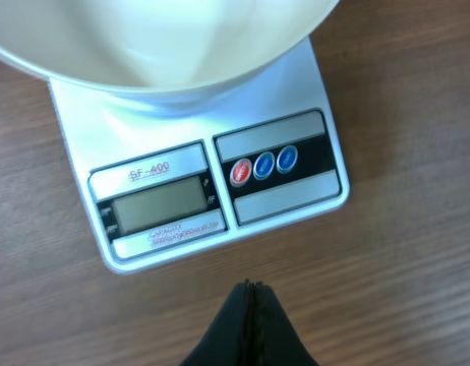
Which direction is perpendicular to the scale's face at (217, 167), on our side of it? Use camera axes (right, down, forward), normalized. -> [0.06, 0.06, -1.00]
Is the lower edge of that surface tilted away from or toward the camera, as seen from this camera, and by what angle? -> 0 degrees.
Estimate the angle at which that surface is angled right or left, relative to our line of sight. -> 0 degrees.
